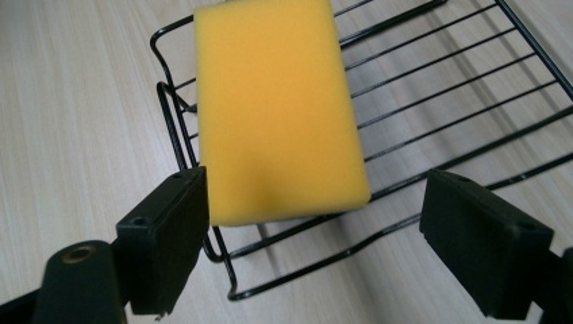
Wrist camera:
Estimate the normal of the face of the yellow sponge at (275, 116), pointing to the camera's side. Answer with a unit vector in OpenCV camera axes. (-0.14, -0.25, -0.96)
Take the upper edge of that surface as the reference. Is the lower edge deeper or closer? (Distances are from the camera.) closer
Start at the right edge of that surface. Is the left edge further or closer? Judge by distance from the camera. further
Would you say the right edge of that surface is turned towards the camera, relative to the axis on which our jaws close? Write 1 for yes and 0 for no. 1
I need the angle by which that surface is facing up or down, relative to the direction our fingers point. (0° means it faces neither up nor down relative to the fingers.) up by 32°
